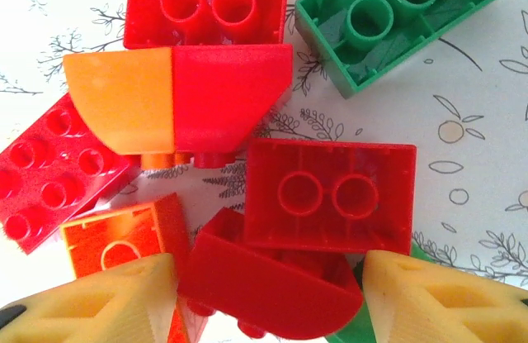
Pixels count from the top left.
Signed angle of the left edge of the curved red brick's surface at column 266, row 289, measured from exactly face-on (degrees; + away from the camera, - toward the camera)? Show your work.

Normal (right, down, forward): [-0.09, 0.14, -0.99]
Result: 5

